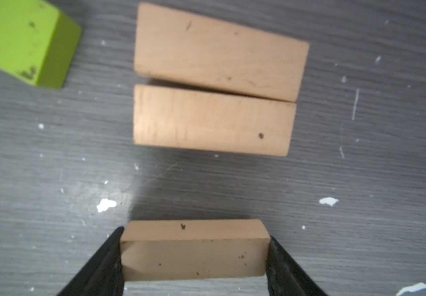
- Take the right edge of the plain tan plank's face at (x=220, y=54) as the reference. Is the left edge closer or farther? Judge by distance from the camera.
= Closer
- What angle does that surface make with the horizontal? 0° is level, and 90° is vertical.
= 0 deg
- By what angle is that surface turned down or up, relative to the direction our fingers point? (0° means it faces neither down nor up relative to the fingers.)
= 16 deg up
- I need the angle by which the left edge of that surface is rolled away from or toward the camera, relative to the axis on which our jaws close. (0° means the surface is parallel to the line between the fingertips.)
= 5 deg toward the camera
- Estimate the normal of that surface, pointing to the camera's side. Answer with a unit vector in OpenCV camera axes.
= (0.14, 0.19, -0.97)
